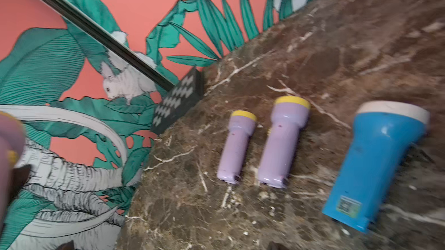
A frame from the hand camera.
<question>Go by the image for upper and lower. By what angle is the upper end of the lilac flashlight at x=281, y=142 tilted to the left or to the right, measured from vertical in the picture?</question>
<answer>To the right by 17°</answer>
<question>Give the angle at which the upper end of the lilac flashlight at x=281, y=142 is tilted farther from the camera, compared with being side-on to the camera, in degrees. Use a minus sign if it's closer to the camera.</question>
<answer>16</answer>
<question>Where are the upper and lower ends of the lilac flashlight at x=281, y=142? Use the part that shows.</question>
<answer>x=295, y=96 and x=268, y=185</answer>
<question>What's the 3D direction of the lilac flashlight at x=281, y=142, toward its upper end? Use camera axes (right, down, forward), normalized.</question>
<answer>[0.31, -0.91, 0.27]</answer>
